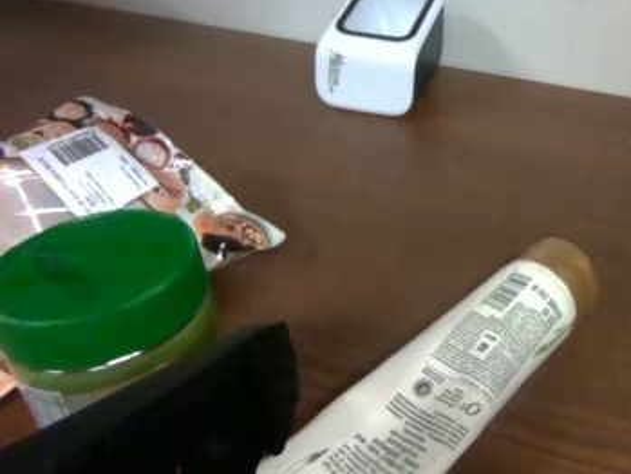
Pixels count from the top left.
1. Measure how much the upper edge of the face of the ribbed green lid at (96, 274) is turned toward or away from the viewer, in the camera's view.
away by 53°
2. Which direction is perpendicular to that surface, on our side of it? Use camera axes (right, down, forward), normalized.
(-0.11, -0.79, -0.61)
